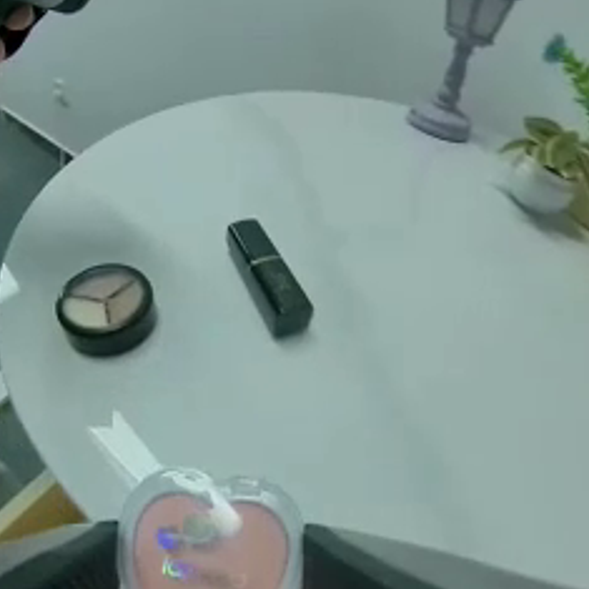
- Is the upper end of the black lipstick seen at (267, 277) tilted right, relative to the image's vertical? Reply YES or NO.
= NO
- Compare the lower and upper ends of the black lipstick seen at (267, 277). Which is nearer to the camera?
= lower
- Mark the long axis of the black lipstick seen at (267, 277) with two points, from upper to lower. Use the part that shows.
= (234, 221) and (299, 334)
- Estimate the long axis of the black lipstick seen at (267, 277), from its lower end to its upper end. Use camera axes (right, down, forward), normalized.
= x=-0.43, y=-0.72, z=0.54
